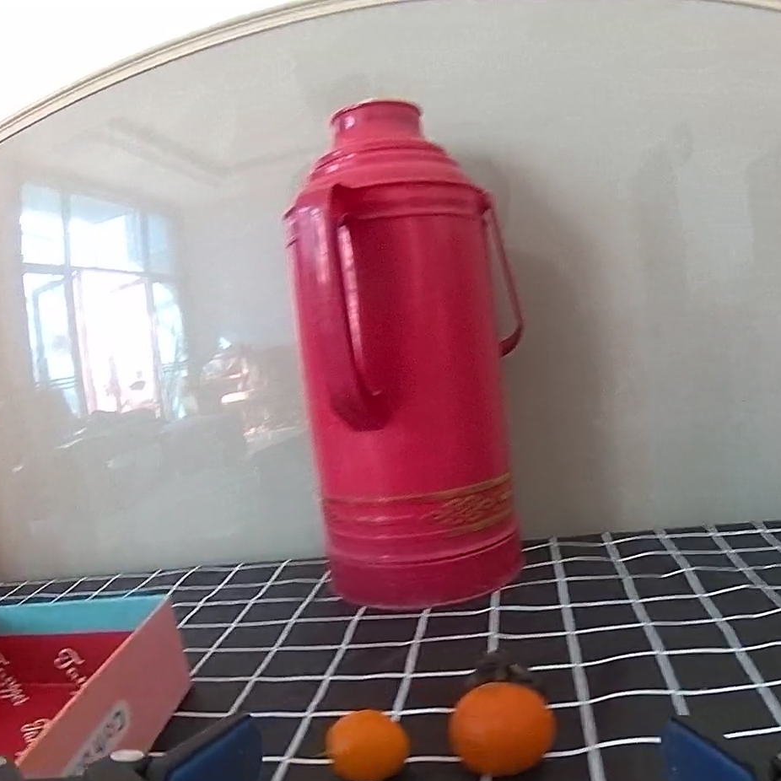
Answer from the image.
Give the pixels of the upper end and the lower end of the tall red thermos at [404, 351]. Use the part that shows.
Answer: [382, 99] and [431, 607]
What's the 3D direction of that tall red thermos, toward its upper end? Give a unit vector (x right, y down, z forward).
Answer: x=-0.11, y=-0.99, z=-0.09
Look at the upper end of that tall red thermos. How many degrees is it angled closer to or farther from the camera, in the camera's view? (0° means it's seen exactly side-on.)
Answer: Closer by 2°
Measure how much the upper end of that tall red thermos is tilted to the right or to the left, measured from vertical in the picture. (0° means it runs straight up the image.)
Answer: Left by 5°
